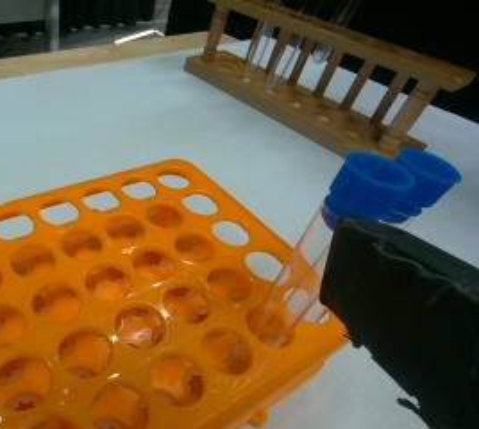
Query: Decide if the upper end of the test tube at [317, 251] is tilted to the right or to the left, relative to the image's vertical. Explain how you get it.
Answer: Ends: upper [377, 154]; lower [261, 340]
Result: right
